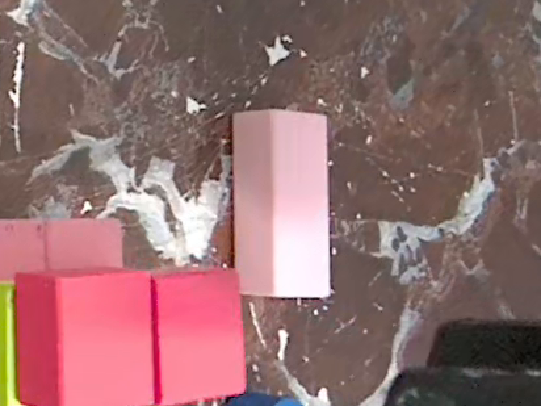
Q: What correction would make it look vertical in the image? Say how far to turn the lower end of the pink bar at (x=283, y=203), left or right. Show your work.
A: Ends: lower (x=285, y=297); upper (x=282, y=110)
Result: Turn it 1° left
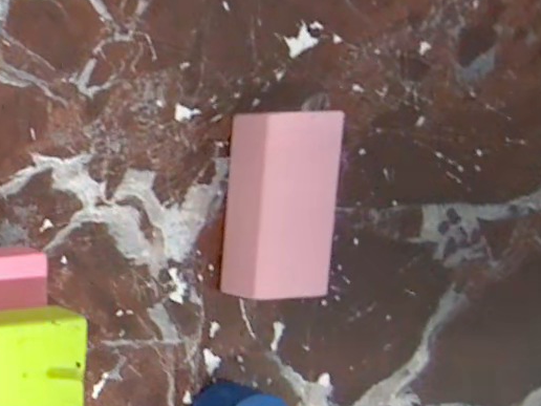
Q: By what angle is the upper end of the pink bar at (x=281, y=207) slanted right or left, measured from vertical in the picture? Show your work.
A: Ends: upper (x=286, y=112); lower (x=276, y=300)
Result: 3° right
